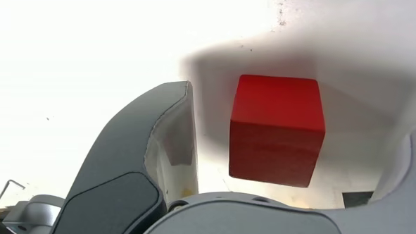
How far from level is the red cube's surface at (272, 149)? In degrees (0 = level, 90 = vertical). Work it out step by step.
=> Normal (right, down, forward): (-0.20, 0.61, -0.77)
Up: (-0.20, 0.64, -0.74)
Result: 2 degrees
